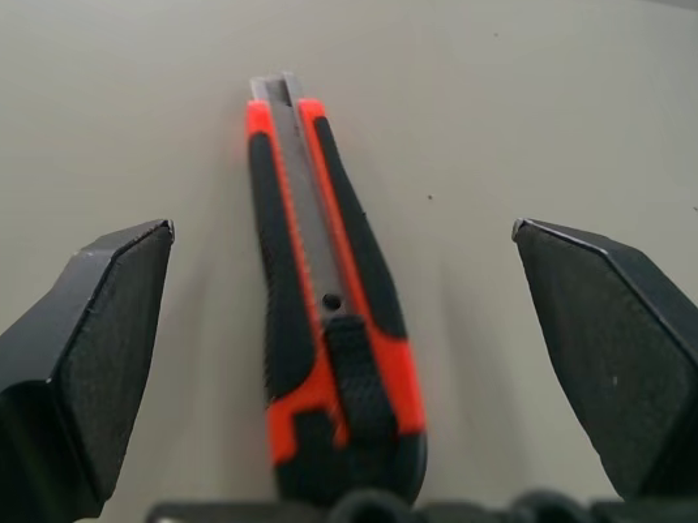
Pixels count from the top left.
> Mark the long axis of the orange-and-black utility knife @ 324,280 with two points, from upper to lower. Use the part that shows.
283,73 and 371,508
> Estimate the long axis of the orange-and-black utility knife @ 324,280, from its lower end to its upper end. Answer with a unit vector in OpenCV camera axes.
[-0.20, -0.84, 0.50]
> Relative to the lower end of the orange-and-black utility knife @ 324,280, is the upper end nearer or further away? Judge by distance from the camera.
further away
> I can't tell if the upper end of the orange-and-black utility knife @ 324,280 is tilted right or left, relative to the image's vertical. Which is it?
left
